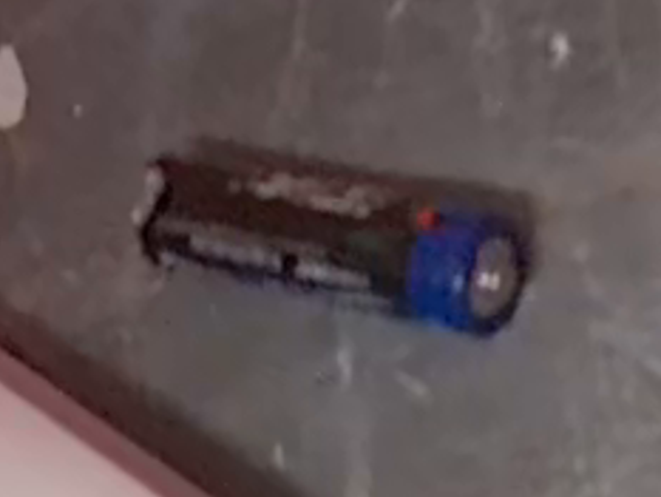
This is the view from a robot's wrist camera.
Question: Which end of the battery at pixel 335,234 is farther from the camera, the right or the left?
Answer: left

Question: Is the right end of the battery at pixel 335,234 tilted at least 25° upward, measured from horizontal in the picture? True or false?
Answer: false

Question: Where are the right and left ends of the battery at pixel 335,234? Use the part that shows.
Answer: 525,279 and 141,189

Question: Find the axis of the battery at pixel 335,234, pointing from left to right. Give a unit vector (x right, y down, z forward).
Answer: x=0.75, y=0.16, z=-0.64

